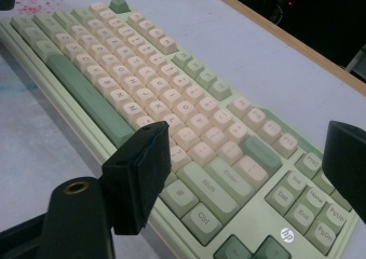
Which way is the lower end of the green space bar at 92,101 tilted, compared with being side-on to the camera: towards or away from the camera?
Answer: Towards
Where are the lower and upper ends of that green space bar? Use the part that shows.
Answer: 127,140 and 51,55
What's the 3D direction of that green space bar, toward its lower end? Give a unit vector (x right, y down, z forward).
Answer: (0.64, 0.64, -0.42)
